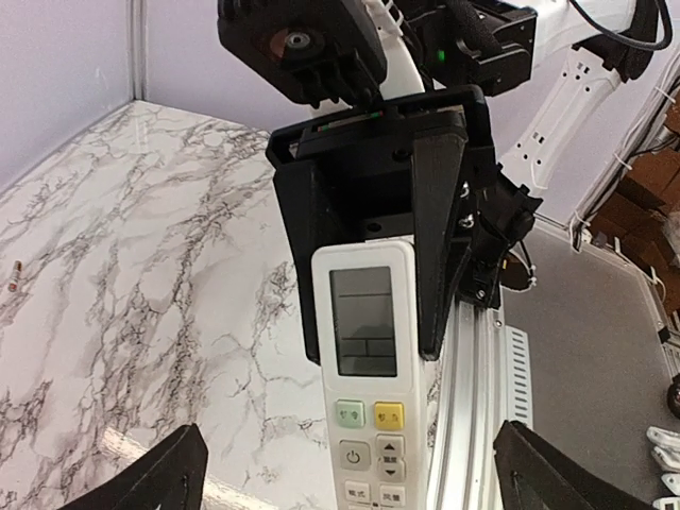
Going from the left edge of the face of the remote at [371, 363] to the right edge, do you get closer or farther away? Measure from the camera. closer
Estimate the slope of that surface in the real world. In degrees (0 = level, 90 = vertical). 54°
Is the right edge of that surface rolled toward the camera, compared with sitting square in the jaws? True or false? true
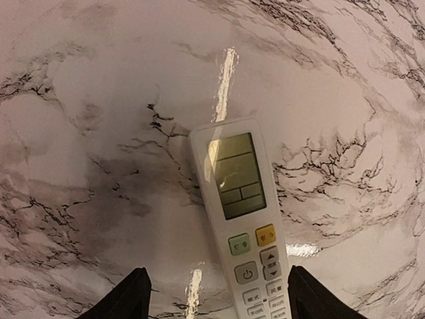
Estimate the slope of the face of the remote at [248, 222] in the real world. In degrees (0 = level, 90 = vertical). 5°
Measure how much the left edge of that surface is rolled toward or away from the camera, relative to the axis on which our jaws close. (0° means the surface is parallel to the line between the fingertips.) toward by 11°
